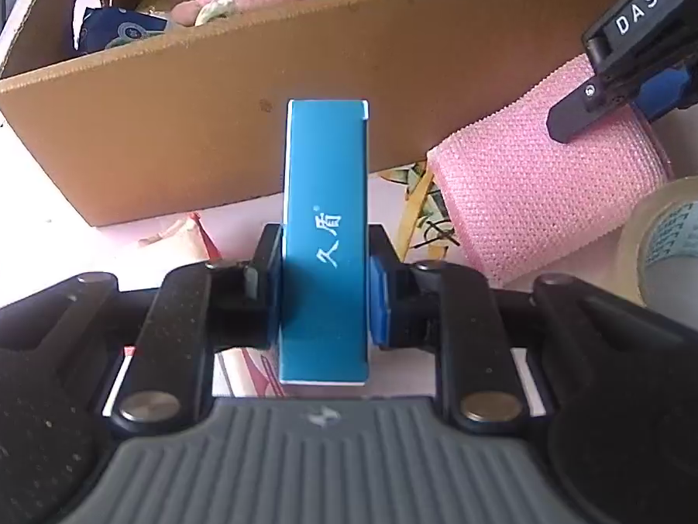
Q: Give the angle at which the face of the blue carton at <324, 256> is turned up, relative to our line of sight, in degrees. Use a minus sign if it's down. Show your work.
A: Normal (right, down, forward): (0.01, -0.22, -0.98)
Result: 13
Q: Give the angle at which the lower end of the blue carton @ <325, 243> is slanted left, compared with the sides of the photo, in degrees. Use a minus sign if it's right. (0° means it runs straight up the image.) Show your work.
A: Ends: lower <321, 385>; upper <328, 100>
Result: 1
